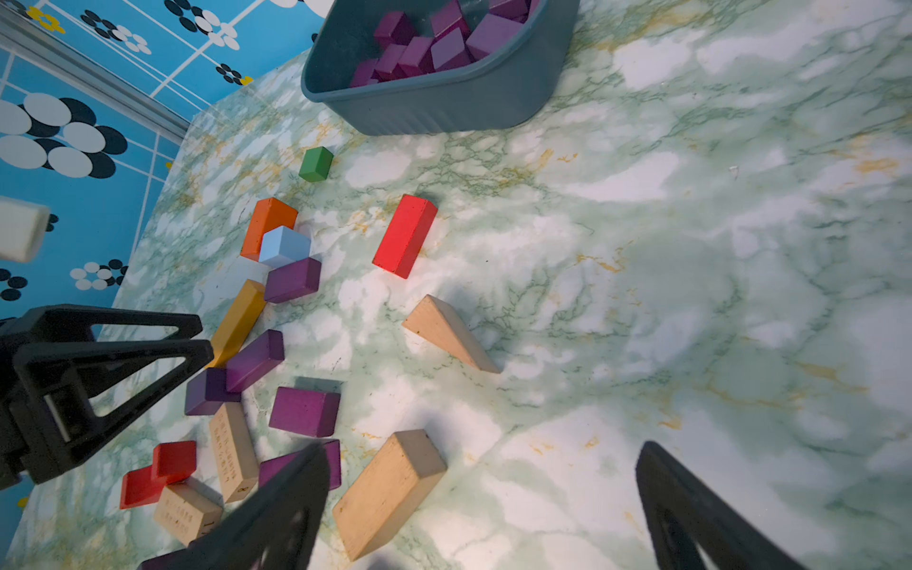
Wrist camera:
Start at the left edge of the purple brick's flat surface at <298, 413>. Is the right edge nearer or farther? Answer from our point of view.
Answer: Nearer.
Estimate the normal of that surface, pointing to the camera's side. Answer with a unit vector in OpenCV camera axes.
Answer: (-0.46, -0.30, -0.84)
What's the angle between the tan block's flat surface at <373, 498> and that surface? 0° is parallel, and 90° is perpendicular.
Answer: 1 degree.
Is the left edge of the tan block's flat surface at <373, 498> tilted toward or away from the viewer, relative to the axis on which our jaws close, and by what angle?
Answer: Away by 24 degrees.
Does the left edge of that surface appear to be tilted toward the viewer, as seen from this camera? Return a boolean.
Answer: False
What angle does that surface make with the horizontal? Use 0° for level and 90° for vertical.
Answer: 1 degree.
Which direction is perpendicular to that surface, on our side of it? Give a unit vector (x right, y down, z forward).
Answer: (-0.45, -0.31, -0.84)
